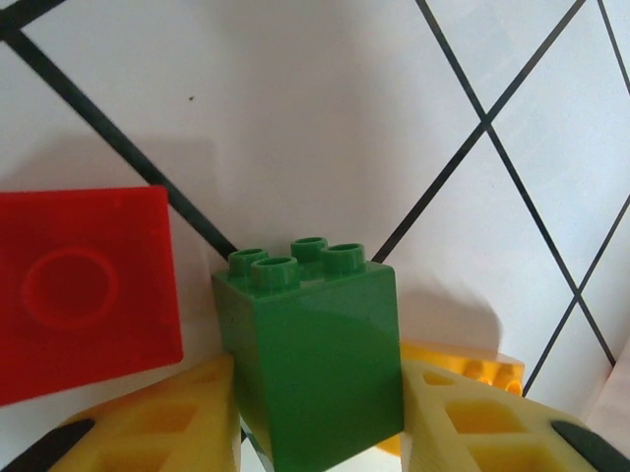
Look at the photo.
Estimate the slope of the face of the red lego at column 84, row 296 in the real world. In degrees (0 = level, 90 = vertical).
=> 1°.
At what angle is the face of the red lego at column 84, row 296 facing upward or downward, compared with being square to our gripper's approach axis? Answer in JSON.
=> {"direction": "up", "degrees": 22}
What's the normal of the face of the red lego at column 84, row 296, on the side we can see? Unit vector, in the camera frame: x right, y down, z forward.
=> x=0.49, y=0.06, z=-0.87
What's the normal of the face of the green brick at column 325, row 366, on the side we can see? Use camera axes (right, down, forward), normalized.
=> x=0.41, y=0.03, z=-0.91
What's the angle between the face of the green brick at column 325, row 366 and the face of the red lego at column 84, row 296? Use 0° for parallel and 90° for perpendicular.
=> 5°.
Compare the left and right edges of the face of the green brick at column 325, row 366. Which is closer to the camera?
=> Left.
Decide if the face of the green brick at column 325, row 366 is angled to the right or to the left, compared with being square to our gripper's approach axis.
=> Right.
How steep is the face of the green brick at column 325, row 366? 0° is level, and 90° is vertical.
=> 5°.
